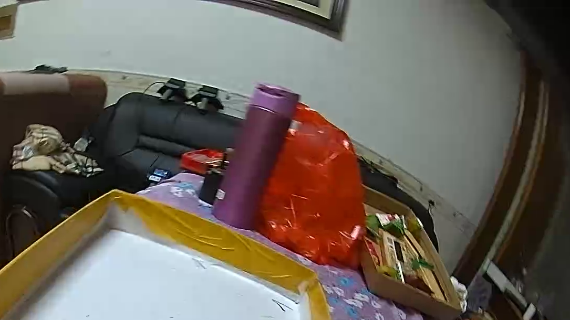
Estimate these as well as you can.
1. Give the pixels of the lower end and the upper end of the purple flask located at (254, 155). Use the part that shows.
(227, 224) and (280, 86)
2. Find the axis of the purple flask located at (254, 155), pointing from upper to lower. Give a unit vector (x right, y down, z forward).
[-0.40, 0.92, -0.04]
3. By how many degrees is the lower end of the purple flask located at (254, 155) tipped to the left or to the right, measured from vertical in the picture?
21° left
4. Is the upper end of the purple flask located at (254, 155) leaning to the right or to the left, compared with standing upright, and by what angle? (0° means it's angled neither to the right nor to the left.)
0°
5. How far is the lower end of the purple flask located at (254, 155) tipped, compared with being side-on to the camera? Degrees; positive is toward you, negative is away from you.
1
